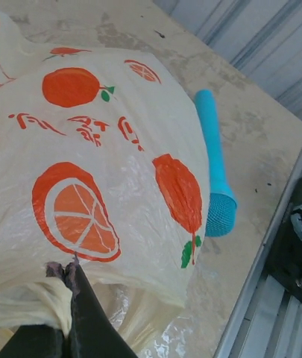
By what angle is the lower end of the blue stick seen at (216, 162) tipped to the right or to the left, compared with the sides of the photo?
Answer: right by 9°
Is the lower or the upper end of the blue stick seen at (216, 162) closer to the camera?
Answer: lower
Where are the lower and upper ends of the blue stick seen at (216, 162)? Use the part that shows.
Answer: (228, 236) and (204, 89)
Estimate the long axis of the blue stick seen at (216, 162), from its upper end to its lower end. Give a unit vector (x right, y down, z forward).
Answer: x=-0.03, y=0.73, z=-0.68
